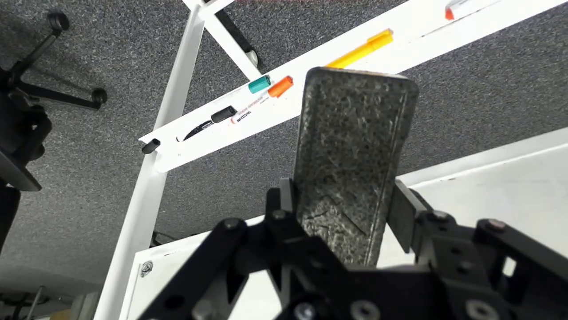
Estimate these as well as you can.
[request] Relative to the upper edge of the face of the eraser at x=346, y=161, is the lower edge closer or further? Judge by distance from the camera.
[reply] Further.
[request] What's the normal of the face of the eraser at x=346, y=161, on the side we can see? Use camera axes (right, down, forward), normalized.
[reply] x=-0.09, y=0.21, z=-0.97
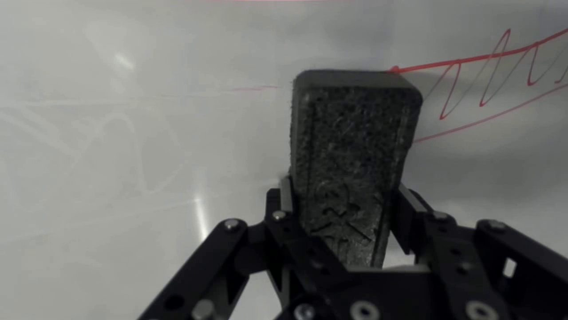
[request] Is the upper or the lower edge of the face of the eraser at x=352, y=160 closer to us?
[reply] Upper.
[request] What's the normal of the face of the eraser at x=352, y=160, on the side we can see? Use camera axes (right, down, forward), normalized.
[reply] x=0.07, y=0.36, z=-0.93
